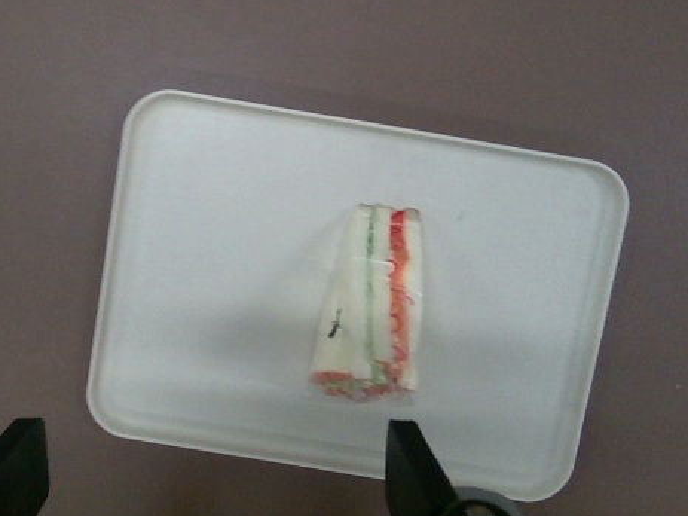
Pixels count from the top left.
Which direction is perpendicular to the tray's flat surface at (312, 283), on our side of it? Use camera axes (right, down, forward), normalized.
x=0.13, y=0.09, z=-0.99
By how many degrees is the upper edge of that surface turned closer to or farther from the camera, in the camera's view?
Closer to the camera by 8°
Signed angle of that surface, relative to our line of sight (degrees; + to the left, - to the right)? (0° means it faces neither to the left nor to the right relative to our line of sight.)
-4
